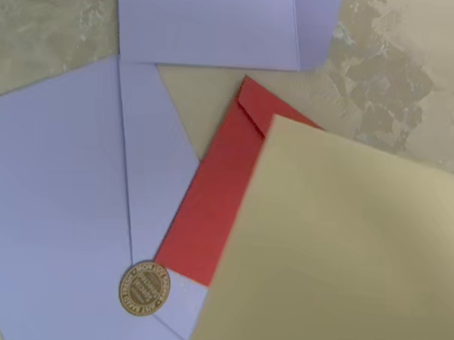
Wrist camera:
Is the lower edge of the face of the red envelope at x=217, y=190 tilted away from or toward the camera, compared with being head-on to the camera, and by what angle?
Toward by 2°
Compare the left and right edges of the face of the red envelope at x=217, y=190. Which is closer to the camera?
Left
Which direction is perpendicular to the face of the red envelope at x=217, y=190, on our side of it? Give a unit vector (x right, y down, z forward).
(0.33, -0.07, -0.94)
